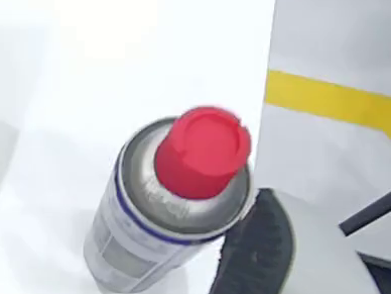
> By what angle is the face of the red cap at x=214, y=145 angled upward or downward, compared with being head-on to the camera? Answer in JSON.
{"direction": "up", "degrees": 22}
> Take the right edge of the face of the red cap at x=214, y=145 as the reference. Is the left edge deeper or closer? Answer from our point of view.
closer
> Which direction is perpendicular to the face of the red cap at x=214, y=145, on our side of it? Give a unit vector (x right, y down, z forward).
[0.18, -0.37, -0.91]
